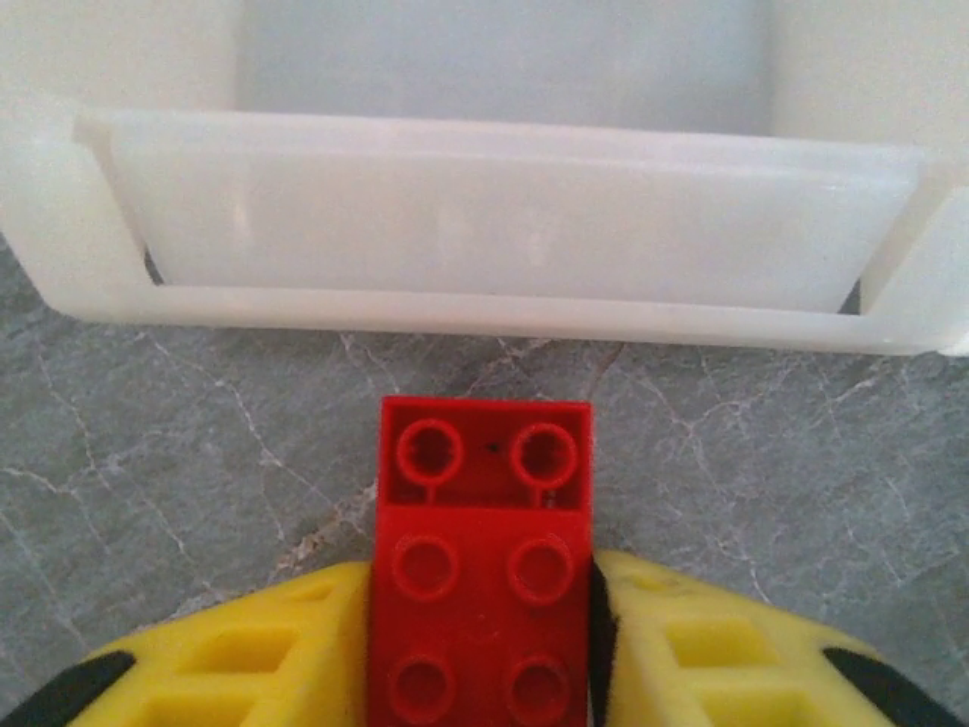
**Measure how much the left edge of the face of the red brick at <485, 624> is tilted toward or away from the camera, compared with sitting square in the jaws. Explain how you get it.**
Normal (right, down, forward): x=0.02, y=-0.08, z=-1.00
Line between the fingertips: x=1.00, y=-0.02, z=-0.01
Result: 2° toward the camera

